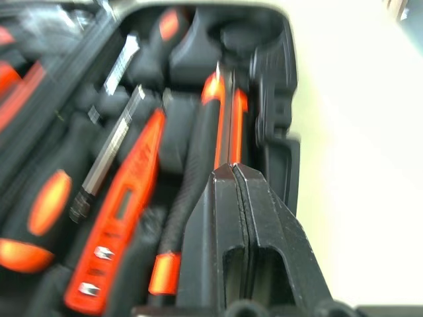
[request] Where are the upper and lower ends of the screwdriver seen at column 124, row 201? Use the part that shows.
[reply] column 163, row 110 and column 79, row 312
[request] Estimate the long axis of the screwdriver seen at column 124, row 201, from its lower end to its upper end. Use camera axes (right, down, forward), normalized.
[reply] x=0.20, y=-0.81, z=0.55
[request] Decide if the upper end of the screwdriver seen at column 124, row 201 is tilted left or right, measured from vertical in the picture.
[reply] Right
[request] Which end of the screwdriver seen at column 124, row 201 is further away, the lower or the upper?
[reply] Upper
